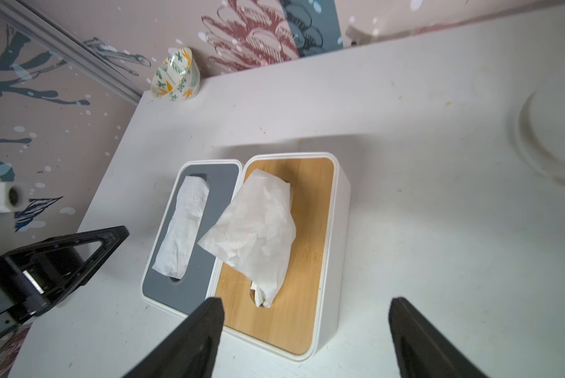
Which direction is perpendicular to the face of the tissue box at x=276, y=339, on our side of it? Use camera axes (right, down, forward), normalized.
[-0.45, -0.33, -0.83]
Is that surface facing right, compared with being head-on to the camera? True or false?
False
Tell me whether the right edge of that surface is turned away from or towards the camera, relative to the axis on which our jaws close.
Towards
